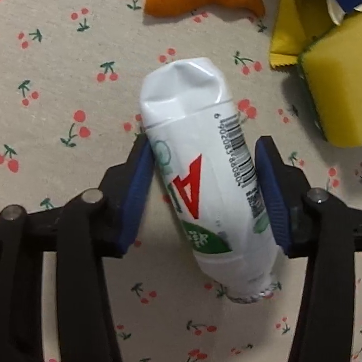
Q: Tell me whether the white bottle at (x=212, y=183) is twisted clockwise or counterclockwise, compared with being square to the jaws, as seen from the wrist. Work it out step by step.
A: Ends: upper (x=171, y=62); lower (x=256, y=300)
Axis, lower to upper (right, down, forward): (-0.32, -0.92, -0.24)
Fingers: (0.06, -0.61, 0.79)
Result: CCW
